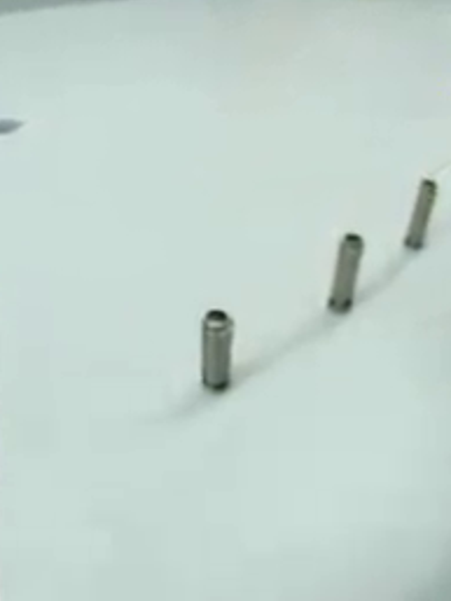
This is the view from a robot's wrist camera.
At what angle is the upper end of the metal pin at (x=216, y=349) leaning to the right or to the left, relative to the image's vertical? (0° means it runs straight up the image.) Right by 2 degrees
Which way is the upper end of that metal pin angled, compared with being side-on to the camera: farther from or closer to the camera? Closer
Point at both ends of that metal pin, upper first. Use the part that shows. (x=218, y=310) and (x=215, y=389)
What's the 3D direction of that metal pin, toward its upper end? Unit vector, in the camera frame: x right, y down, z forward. x=0.04, y=-0.71, z=-0.70
